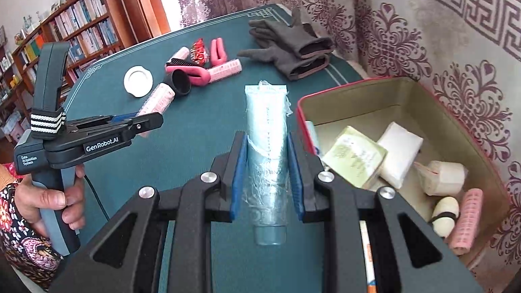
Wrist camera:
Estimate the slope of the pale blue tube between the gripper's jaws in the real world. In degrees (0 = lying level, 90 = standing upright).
27°
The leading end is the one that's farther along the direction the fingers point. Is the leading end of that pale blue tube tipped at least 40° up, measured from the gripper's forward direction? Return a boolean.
true
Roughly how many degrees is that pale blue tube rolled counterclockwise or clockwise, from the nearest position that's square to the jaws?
1° counterclockwise
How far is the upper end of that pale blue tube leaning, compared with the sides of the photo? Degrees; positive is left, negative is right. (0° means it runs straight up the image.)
1
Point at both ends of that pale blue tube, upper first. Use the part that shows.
(266, 84) and (269, 244)
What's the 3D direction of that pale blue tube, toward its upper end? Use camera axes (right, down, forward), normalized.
[-0.01, -1.00, 0.10]
